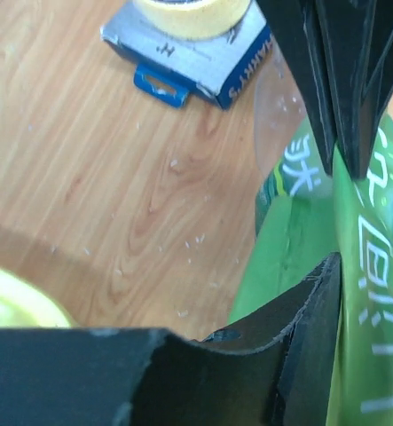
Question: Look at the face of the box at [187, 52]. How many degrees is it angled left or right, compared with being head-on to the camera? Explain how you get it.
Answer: Normal (right, down, forward): [-0.29, -0.24, -0.92]
Result: left by 19°

